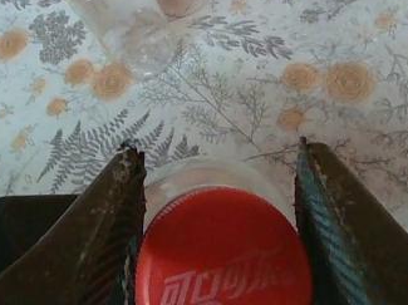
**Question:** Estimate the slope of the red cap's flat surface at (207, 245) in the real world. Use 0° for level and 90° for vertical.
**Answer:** 22°.

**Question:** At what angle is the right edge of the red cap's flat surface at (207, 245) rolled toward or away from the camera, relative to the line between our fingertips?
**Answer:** 1° toward.

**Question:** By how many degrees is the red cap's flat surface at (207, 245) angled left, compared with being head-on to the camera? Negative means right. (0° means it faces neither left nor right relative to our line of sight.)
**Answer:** 2

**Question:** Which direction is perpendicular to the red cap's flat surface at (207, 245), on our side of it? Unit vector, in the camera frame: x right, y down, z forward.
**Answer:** x=-0.04, y=-0.13, z=-0.99

